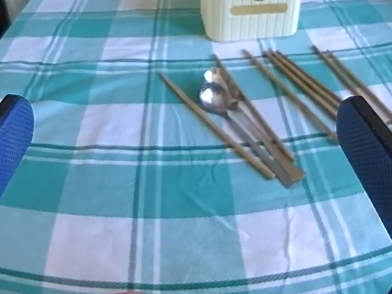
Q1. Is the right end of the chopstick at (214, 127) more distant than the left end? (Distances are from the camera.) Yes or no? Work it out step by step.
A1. Ends: right (271, 179); left (159, 73)
Axis, left to right (right, down, forward): (0.57, 0.62, -0.53)
Result: no

